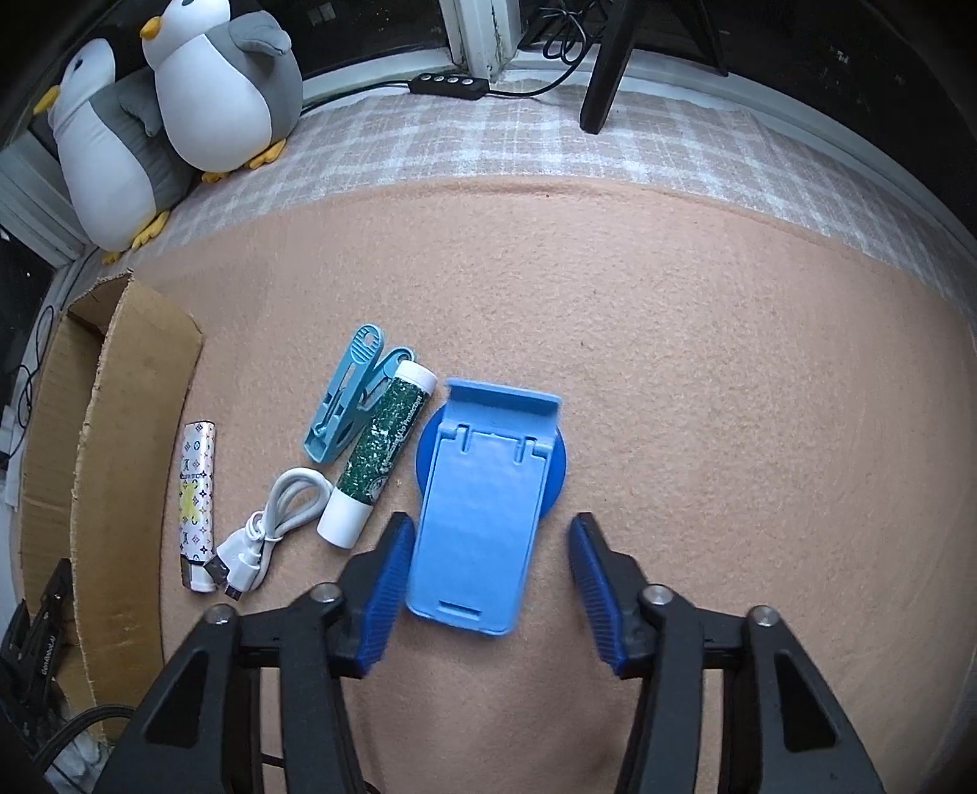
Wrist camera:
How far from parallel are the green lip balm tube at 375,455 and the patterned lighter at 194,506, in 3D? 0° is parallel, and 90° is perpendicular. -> 29 deg
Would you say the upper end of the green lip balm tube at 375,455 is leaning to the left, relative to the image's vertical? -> No
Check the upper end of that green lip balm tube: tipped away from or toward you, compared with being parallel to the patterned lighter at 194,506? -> Toward
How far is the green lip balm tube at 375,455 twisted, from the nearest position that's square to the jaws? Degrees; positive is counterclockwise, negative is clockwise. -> -28
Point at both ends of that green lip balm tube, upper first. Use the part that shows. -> 422,366 and 332,545
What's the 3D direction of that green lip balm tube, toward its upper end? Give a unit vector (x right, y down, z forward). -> (0.44, -0.87, 0.23)
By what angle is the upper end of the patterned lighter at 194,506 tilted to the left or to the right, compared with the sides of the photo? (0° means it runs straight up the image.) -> Right by 1 deg
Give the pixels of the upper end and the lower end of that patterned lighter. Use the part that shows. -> 202,419 and 197,593
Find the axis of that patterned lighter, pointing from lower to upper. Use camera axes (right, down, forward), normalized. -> (-0.05, -0.94, 0.33)
